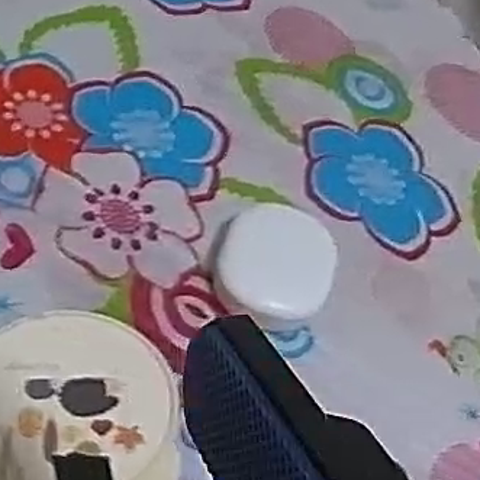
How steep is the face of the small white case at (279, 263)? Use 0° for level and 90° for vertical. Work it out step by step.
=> Normal (right, down, forward): [0.26, -0.58, -0.77]
Up: [0.31, -0.62, -0.72]
Result: 4 degrees
